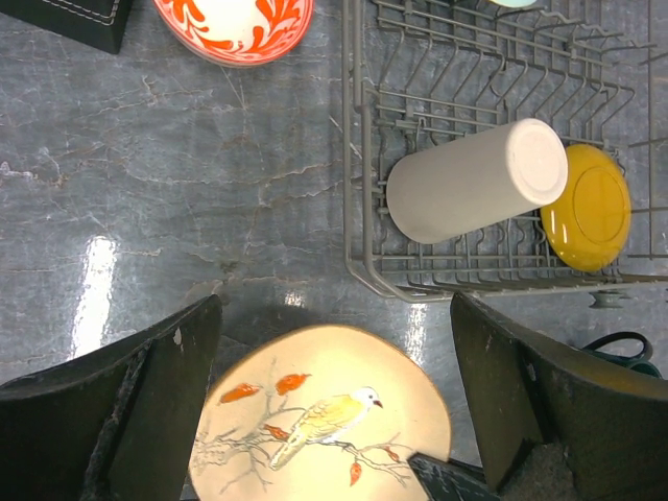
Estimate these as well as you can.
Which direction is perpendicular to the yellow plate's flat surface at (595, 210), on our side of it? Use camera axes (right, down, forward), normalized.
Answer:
x=0.38, y=-0.03, z=-0.93
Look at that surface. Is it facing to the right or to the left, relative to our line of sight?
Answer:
to the right
